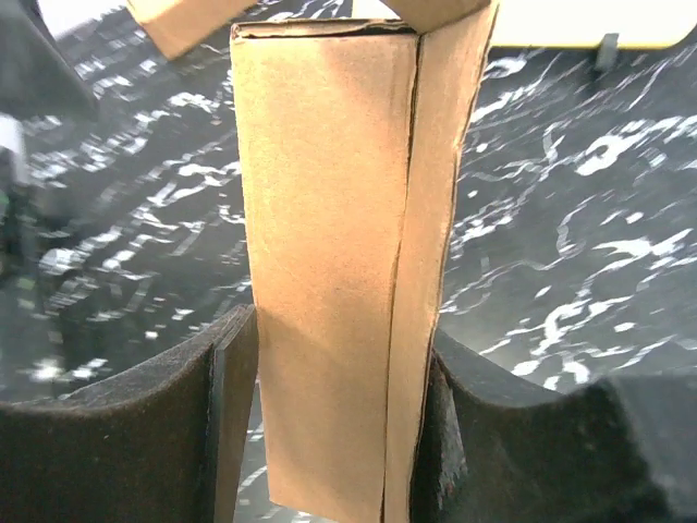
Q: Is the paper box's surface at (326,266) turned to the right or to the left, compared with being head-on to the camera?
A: Left.
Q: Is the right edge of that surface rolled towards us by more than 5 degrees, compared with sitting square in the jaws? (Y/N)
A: Y
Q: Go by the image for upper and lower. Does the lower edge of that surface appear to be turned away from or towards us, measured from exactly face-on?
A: Away.
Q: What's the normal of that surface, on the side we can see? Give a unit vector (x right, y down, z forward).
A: [-0.30, 0.36, -0.88]
